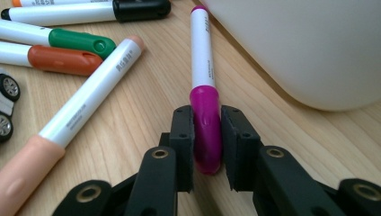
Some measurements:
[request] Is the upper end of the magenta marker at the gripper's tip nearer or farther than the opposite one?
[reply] Farther
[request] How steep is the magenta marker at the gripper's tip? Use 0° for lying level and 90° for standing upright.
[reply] 1 deg
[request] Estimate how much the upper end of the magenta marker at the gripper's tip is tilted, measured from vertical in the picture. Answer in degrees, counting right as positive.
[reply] -4
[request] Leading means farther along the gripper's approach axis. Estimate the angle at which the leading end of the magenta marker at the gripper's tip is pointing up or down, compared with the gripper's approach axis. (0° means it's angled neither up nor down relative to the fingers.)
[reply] Up by 41 deg
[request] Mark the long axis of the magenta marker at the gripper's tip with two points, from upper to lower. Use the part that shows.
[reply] (198, 6) and (209, 174)
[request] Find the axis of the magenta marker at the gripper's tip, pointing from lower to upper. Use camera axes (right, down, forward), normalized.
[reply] (-0.02, -0.85, 0.52)
